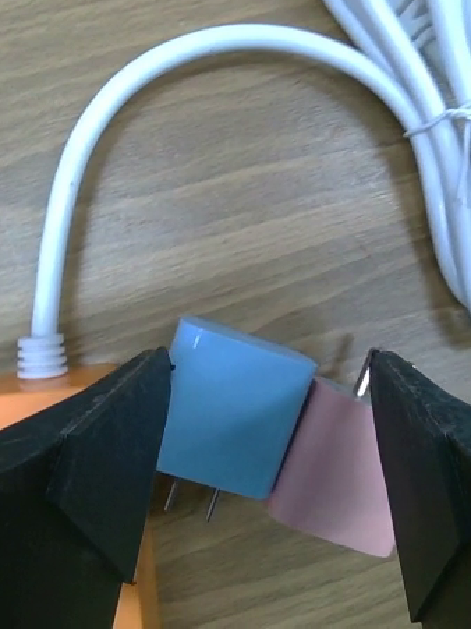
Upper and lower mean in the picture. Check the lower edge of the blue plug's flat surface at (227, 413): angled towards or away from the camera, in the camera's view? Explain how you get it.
Normal (right, down, forward): x=0.05, y=0.11, z=-0.99
Result: away
